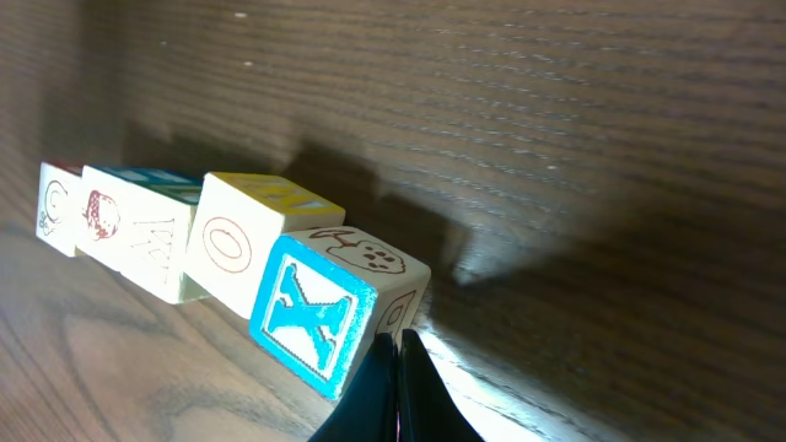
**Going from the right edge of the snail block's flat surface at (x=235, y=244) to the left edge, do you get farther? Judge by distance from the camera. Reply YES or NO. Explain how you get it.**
Normal (right, down, forward): [-0.42, 0.03, -0.90]
Result: YES

